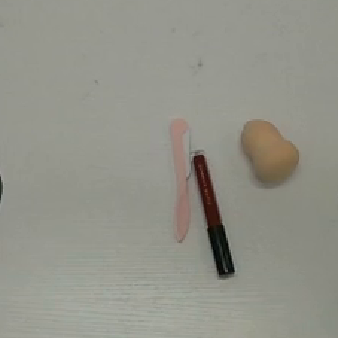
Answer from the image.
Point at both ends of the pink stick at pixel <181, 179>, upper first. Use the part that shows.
<179, 118> and <184, 241>
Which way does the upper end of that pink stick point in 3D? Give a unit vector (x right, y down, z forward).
[-0.03, -0.93, 0.36]
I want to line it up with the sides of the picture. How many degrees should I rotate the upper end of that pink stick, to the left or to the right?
Turn it 2° right
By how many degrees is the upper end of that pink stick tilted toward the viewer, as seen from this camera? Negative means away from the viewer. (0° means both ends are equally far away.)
-20
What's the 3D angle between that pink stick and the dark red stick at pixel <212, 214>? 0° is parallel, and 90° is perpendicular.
10°
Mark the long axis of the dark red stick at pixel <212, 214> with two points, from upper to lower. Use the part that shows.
<197, 153> and <227, 276>
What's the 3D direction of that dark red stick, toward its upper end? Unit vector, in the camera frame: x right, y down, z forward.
[-0.20, -0.90, 0.38]
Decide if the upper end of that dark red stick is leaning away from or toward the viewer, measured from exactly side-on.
Away
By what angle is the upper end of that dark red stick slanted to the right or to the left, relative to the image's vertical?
14° left
